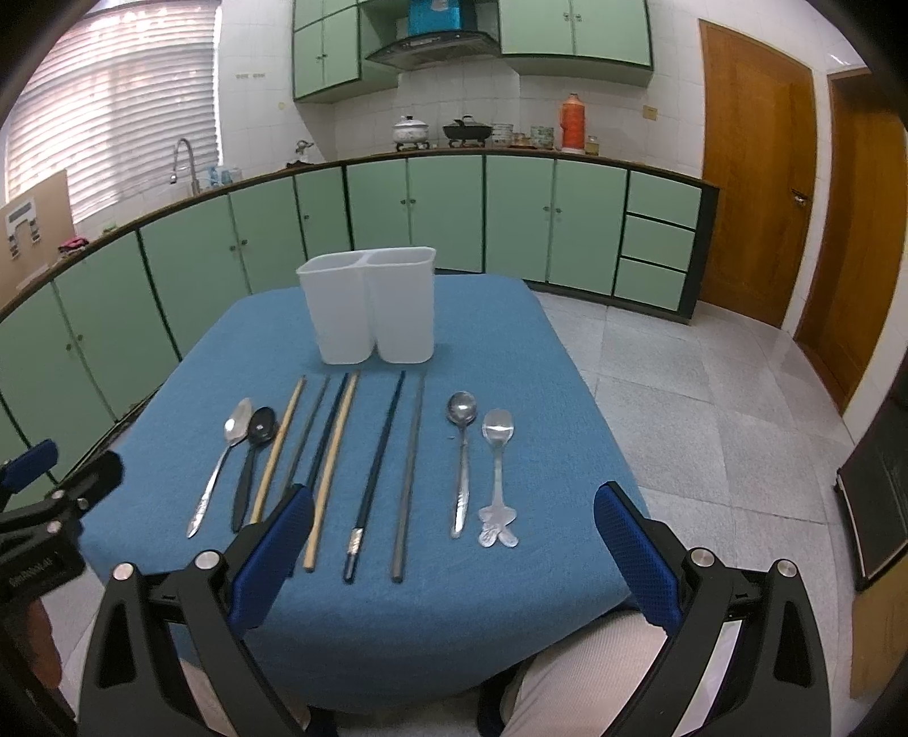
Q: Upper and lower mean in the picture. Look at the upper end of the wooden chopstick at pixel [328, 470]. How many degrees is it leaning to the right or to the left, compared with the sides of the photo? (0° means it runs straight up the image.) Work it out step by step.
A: Ends: upper [355, 370]; lower [308, 571]
Result: Right by 13 deg
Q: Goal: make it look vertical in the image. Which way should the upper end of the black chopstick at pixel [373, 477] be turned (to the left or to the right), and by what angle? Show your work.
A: Ends: upper [403, 371]; lower [346, 583]
Result: Turn it left by 15 deg
